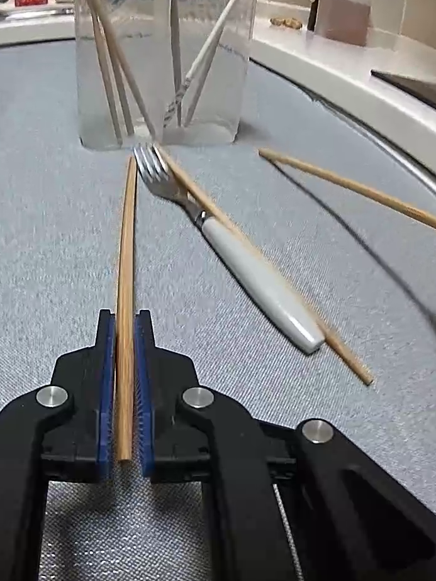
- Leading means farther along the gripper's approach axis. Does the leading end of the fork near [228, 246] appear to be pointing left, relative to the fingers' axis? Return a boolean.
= True
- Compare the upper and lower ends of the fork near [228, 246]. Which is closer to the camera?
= Lower.
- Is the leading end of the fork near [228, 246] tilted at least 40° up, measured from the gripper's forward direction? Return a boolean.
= False
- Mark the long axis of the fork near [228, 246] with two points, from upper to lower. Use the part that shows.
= [131, 149] and [320, 346]
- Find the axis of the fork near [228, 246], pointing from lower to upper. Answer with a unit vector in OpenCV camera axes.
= (-0.52, -0.64, 0.57)
